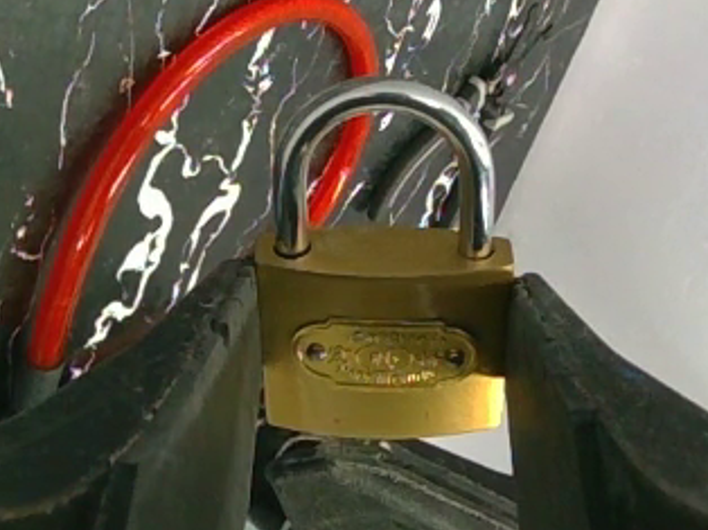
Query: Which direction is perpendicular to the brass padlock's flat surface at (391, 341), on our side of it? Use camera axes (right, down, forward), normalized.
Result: x=-0.02, y=0.38, z=-0.92
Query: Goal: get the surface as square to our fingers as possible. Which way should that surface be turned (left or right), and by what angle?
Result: turn it left by 2 deg
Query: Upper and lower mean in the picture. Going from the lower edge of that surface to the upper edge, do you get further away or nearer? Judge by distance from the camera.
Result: nearer
